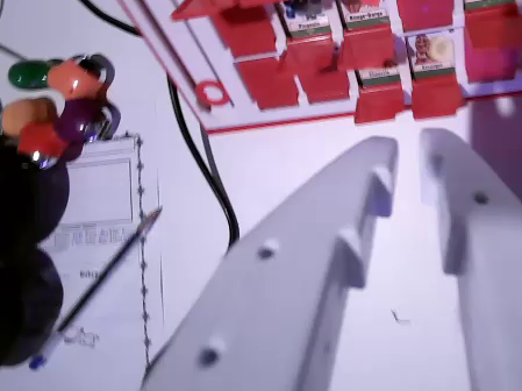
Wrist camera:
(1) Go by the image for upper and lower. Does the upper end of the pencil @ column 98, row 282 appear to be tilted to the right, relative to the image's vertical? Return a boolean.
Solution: True
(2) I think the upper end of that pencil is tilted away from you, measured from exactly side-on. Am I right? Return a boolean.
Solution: False
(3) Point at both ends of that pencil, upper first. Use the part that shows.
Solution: column 159, row 207 and column 31, row 369
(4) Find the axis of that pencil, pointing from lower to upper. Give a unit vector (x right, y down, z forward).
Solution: [0.58, -0.72, -0.37]
